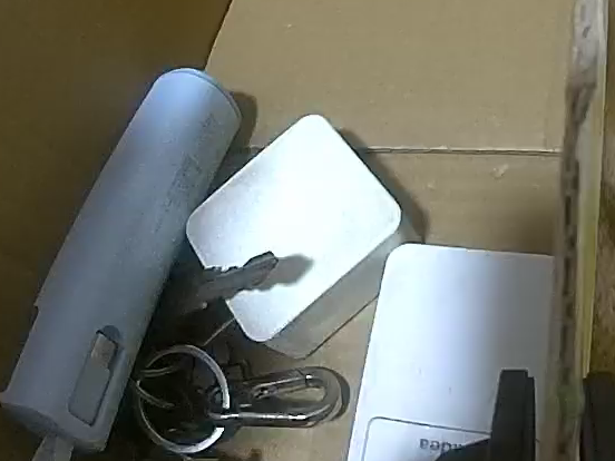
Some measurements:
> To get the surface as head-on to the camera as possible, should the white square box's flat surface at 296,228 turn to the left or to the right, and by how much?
Turn it 23 degrees right.
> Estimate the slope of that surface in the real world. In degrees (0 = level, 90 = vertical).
5 degrees.
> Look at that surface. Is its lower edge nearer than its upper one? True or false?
True.
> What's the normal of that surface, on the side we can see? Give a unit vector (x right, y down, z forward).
(-0.35, -0.35, -0.87)
